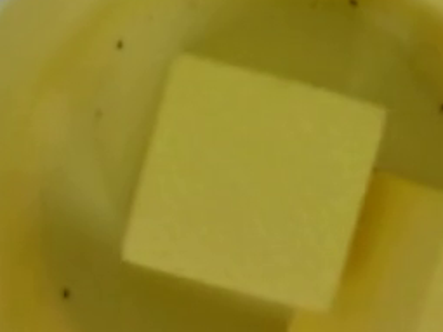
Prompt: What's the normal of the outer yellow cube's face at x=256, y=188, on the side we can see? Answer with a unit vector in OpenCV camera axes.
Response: x=0.10, y=0.10, z=-0.99

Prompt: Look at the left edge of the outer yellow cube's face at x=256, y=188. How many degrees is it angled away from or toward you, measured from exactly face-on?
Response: 8 degrees toward

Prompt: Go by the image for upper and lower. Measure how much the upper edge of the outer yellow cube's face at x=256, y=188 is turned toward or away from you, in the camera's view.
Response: 7 degrees toward

